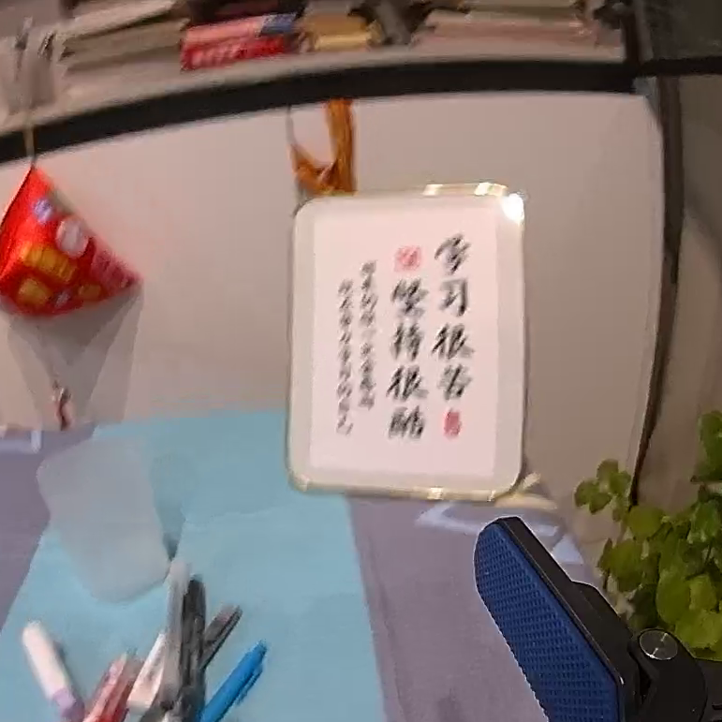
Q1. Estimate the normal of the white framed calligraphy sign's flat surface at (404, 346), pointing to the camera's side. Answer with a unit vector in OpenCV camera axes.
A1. x=-0.20, y=-0.03, z=-0.98

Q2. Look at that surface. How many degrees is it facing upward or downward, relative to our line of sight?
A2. upward by 3 deg

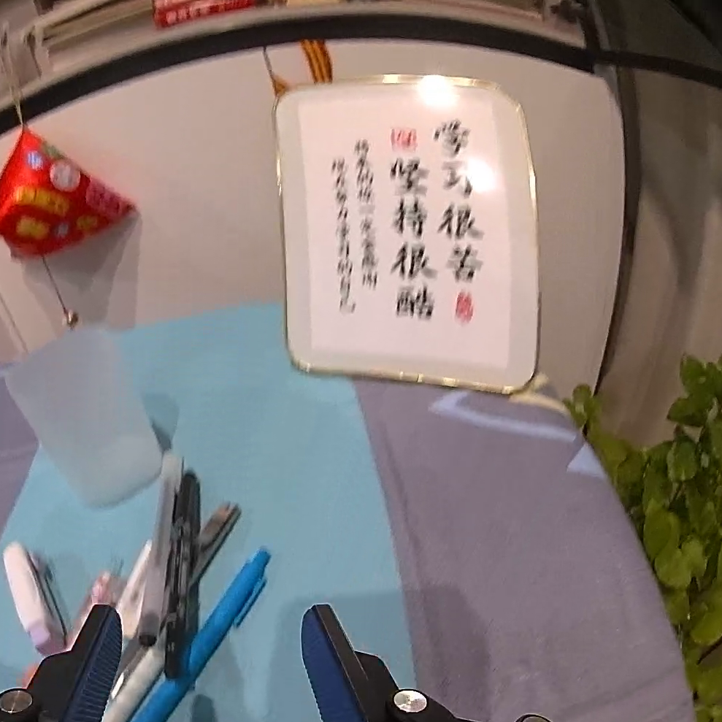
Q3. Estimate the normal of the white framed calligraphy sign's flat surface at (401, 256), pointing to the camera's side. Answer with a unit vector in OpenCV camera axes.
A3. x=-0.17, y=0.09, z=-0.98

